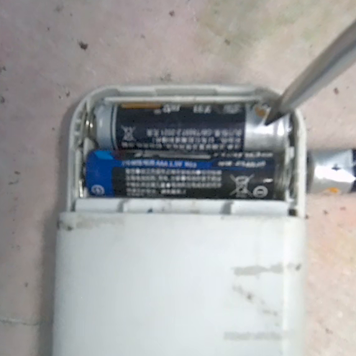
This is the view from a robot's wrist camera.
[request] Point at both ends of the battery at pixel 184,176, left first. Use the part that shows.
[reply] 84,173 and 286,178
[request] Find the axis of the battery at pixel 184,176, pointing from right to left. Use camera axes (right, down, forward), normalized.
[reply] x=-1.00, y=-0.02, z=0.05
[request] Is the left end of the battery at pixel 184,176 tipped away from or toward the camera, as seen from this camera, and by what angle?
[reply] 2° away from the camera
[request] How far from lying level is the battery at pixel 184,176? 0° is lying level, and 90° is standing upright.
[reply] 1°
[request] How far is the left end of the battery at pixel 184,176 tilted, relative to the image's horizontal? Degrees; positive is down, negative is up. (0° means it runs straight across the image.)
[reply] -1
